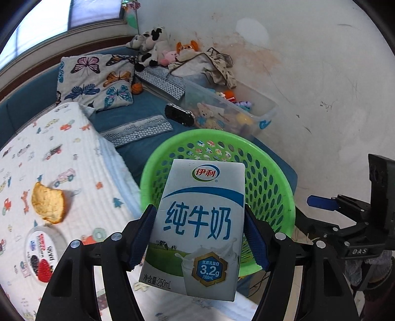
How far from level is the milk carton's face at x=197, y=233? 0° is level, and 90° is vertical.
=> 15 degrees
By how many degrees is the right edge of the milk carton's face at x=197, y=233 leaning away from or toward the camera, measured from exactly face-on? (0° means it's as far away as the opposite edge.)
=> 5 degrees toward
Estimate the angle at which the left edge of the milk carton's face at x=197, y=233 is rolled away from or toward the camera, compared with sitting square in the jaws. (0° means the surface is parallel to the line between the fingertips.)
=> 5 degrees away
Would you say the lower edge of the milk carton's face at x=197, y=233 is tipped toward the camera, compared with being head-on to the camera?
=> Yes
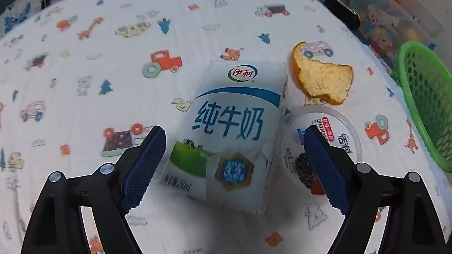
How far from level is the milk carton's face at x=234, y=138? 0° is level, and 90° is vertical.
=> 18 degrees
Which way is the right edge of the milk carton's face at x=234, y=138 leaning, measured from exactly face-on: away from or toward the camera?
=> Toward
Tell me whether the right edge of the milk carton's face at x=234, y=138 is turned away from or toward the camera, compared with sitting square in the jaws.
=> Toward
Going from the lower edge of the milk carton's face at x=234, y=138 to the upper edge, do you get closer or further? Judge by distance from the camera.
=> Further
